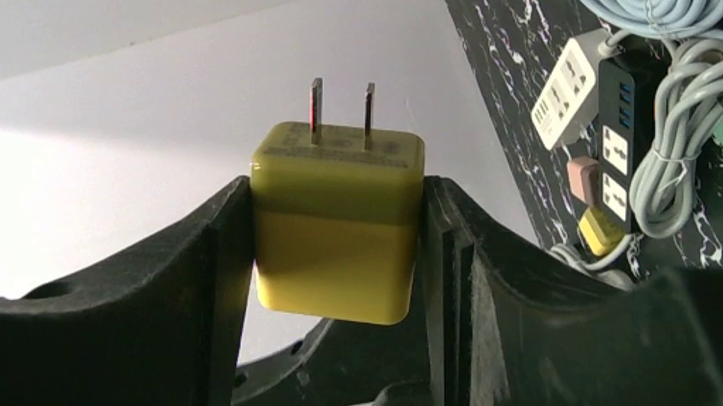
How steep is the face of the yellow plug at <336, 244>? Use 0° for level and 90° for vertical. 71 degrees.
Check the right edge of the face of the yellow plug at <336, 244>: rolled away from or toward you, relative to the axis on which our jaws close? Toward.
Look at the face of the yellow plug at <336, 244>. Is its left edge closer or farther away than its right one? Farther away.
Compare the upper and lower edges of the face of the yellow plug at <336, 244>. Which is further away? Lower.
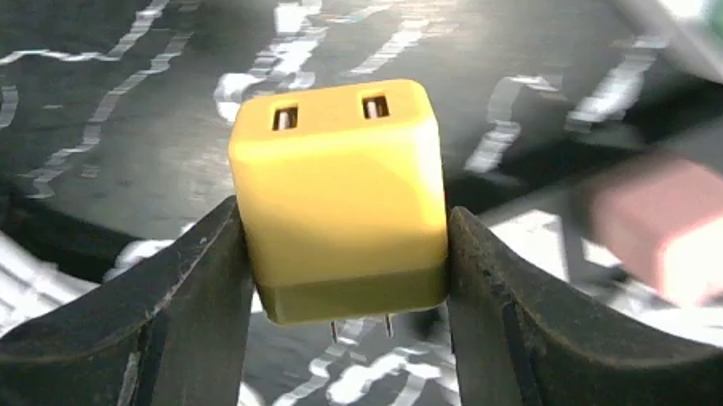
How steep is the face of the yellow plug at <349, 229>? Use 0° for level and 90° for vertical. 16 degrees.
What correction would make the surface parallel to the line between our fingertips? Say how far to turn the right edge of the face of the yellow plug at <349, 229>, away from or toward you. Turn it toward me by 1 degree.
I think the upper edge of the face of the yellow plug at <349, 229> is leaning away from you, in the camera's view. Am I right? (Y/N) N
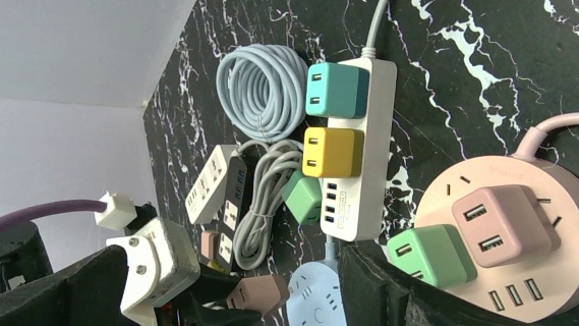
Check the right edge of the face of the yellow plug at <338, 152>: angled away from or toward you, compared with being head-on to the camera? Away.
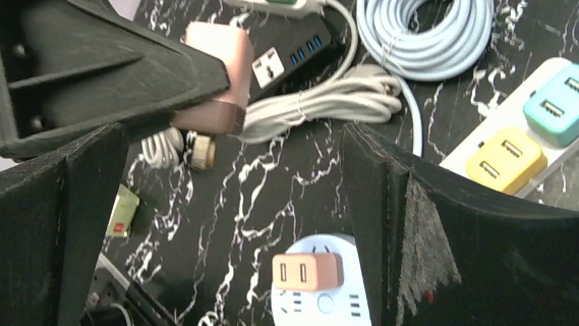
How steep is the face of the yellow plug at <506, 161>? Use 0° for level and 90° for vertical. 1 degree.
